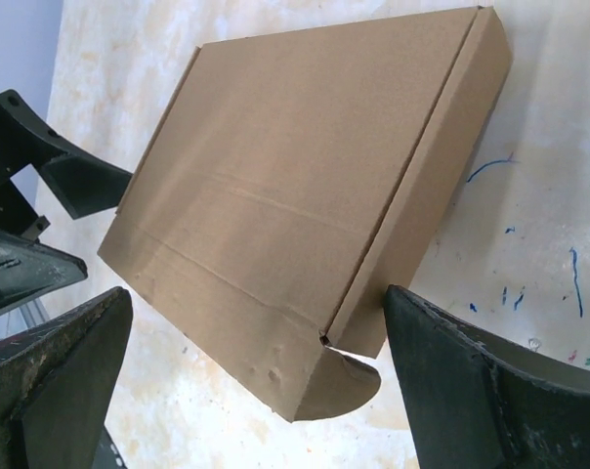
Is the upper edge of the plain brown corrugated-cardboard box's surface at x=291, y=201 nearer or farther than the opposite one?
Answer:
farther
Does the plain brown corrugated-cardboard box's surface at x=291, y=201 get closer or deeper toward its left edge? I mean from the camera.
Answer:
deeper
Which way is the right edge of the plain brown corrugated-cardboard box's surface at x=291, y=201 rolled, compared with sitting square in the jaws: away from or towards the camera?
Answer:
towards
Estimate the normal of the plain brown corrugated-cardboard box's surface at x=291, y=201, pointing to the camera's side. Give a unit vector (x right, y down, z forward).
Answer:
x=-0.62, y=-0.31, z=-0.72
